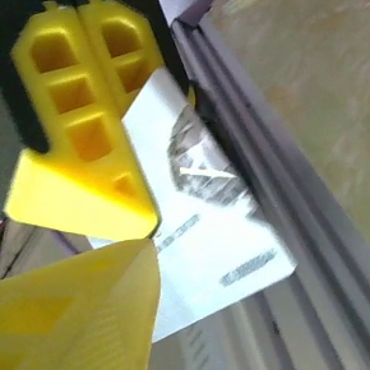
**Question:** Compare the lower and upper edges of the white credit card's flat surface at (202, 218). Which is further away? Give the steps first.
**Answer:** Normal (right, down, forward): [-0.72, 0.40, -0.56]
Result: the lower edge

